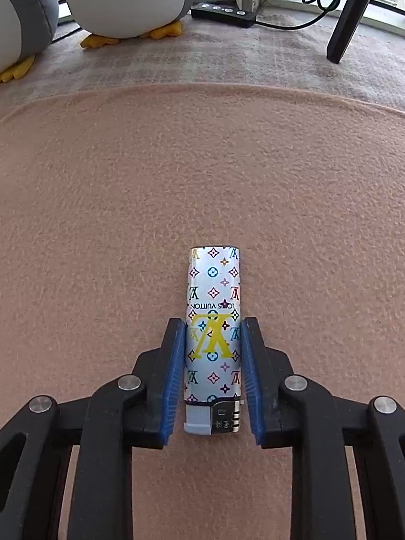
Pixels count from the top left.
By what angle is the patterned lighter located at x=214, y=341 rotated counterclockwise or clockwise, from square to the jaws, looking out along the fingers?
1° counterclockwise

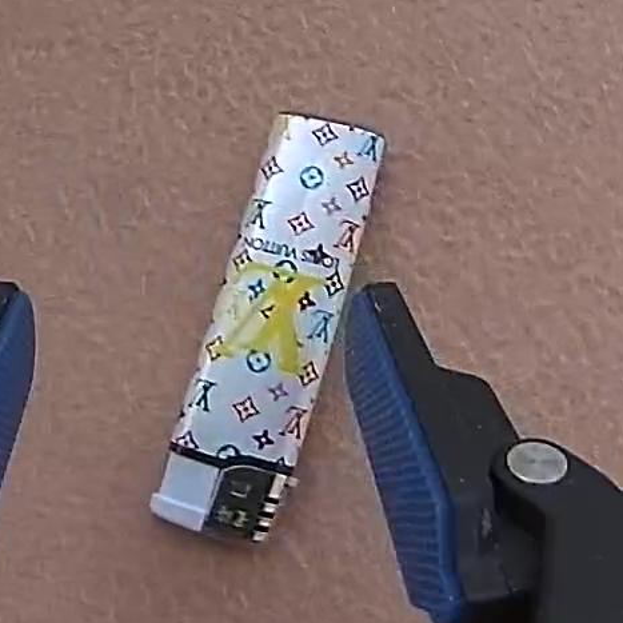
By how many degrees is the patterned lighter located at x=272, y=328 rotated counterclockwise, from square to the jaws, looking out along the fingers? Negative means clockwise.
-19

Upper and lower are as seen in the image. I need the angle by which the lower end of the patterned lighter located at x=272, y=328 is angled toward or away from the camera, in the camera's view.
4° toward the camera

